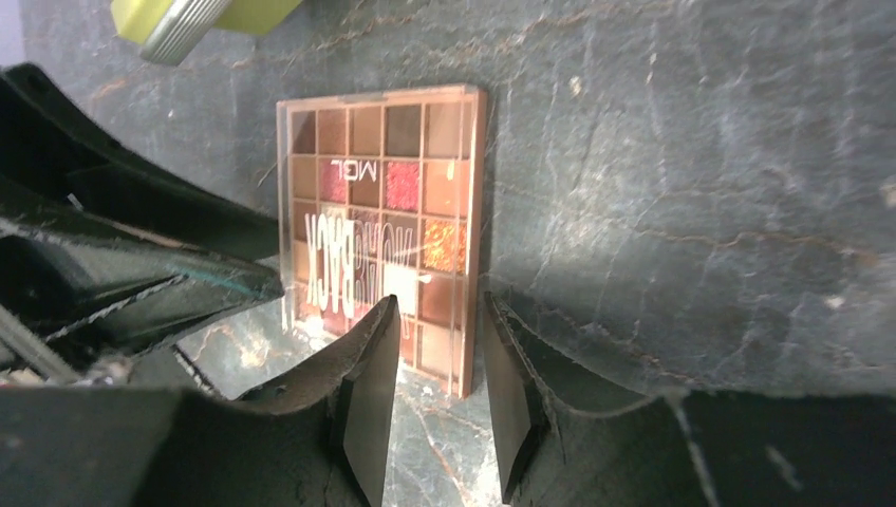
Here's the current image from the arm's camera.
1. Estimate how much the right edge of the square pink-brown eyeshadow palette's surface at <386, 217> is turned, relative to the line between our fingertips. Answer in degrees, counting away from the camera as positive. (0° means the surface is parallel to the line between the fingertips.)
-37
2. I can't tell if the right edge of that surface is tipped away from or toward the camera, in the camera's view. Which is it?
Toward
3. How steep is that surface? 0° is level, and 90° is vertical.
1 degree
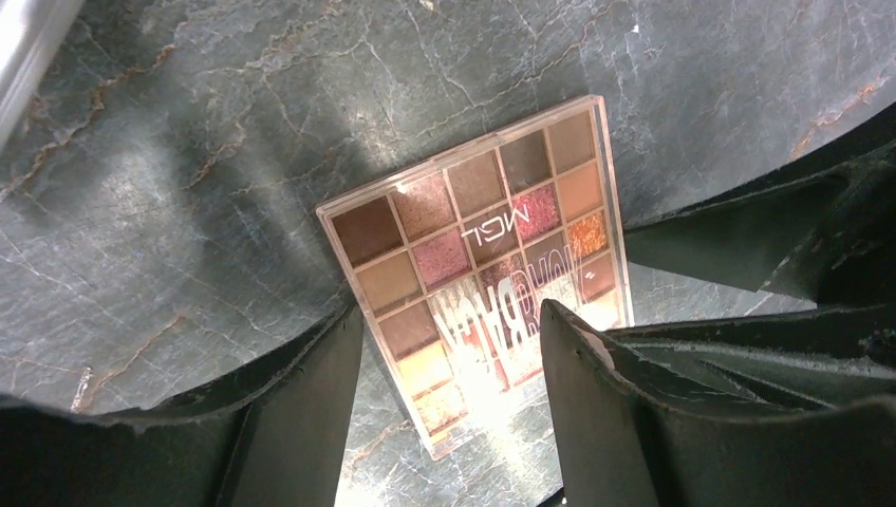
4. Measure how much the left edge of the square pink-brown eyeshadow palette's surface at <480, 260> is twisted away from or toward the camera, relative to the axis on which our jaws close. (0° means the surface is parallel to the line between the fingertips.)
19 degrees toward
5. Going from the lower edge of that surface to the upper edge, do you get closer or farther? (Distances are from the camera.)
Closer
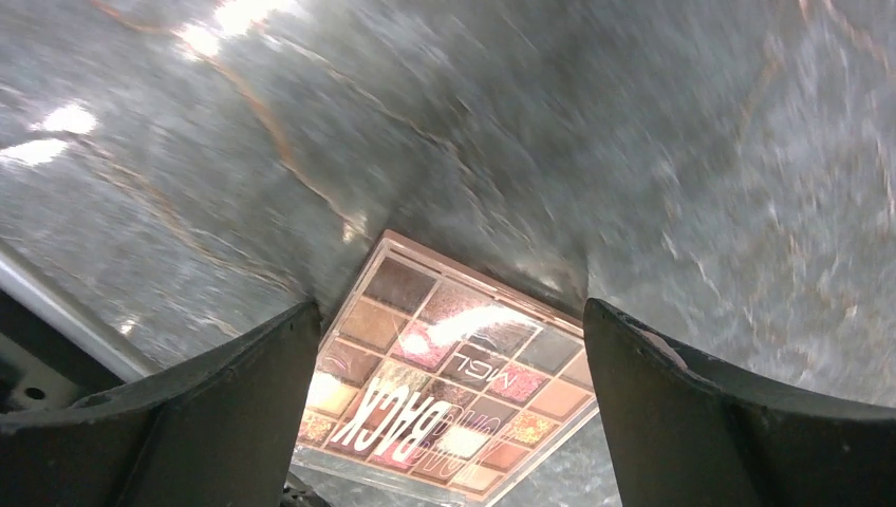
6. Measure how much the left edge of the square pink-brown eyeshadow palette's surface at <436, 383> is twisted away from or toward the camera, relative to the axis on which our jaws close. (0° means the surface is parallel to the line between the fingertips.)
3 degrees toward
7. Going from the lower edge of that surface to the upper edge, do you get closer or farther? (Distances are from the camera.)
Closer
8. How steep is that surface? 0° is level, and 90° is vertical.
1 degree
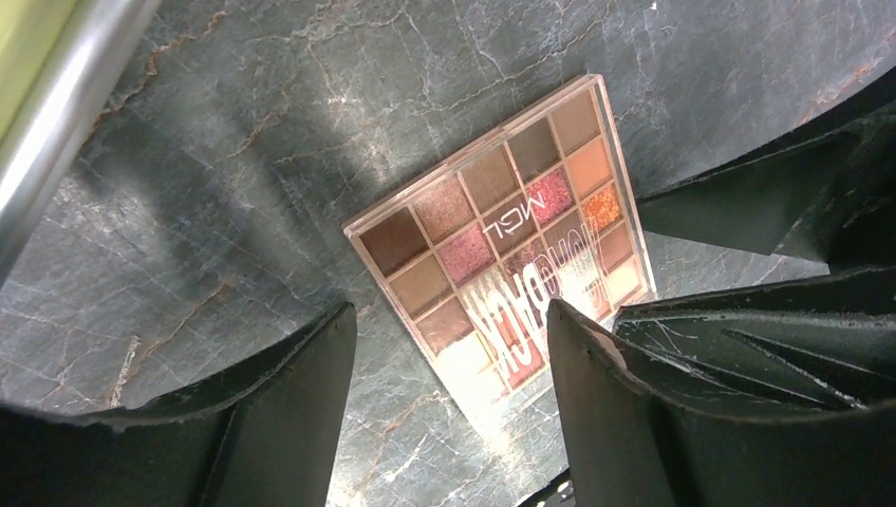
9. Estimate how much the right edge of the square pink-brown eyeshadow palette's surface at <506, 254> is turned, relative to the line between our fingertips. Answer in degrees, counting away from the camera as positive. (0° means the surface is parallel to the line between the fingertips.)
26
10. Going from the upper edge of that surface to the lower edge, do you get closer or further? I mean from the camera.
Further
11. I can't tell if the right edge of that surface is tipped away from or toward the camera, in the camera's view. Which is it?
Away
